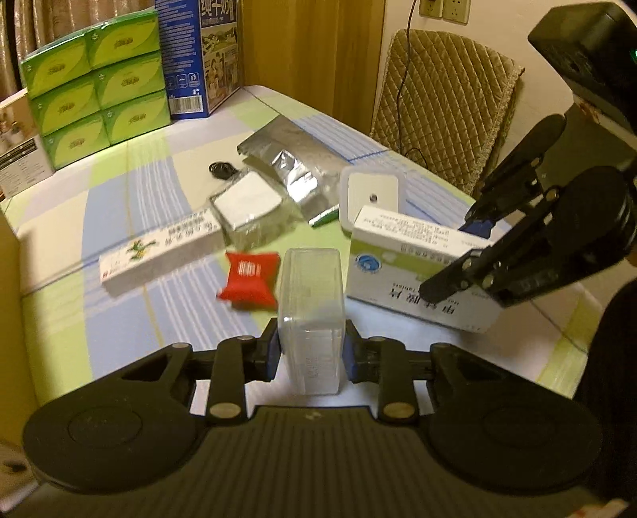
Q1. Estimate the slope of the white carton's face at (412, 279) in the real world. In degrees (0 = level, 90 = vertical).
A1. 89°

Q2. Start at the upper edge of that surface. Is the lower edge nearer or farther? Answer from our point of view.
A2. farther

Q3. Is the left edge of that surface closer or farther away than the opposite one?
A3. farther away

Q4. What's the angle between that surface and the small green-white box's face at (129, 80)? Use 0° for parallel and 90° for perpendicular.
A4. 58°

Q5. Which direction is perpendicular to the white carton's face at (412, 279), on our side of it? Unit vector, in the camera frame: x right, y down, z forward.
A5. (-0.39, 0.65, -0.65)

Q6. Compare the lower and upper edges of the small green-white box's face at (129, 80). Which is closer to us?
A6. upper

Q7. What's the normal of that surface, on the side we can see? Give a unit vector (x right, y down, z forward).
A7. (0.57, 0.66, -0.49)

